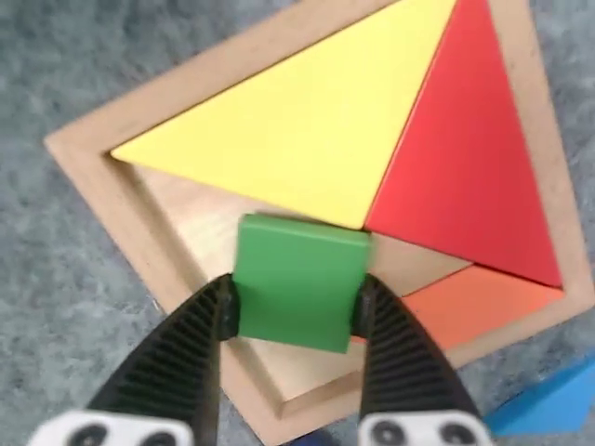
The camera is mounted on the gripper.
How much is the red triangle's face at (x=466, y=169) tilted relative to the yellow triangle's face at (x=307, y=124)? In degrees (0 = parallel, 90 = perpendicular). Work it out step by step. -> Normal (right, down, forward): [0.12, 0.36, -0.93]
Other normal: [0.09, 0.35, -0.93]
Result: 2°
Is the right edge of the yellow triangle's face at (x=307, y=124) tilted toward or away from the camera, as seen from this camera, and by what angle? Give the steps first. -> Normal (right, down, forward): [0.09, 0.35, -0.93]
Result: away from the camera by 7°
